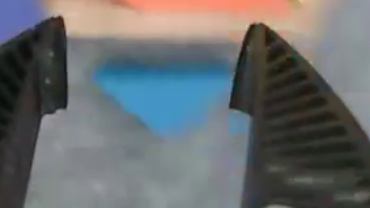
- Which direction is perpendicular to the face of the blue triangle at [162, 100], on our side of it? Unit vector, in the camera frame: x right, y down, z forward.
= (0.25, 0.67, -0.70)
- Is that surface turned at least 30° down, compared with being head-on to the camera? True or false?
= true
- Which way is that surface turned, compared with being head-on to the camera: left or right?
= right
